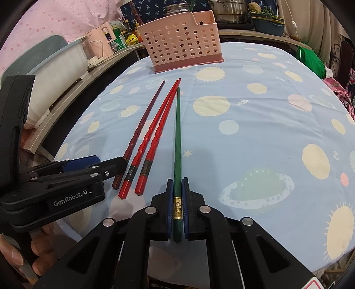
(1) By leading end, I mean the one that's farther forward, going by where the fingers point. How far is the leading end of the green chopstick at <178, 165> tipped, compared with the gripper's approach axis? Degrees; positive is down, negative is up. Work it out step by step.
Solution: Ends: upper <178, 87>; lower <177, 242>
Axis, lower to upper (right, down, forward): [0.00, -0.73, 0.69]
Fingers: [0.00, -0.22, 0.98]
Result: -34
